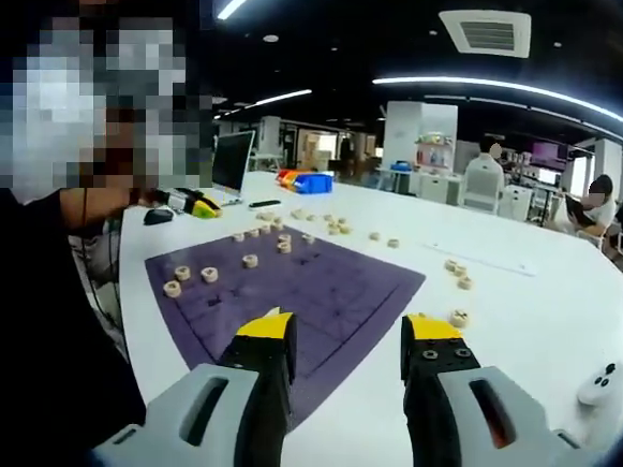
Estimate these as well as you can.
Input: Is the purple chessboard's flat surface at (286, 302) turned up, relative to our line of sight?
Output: yes
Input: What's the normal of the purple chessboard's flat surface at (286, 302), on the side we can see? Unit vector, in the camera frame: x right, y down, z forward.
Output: [0.03, -0.93, -0.36]
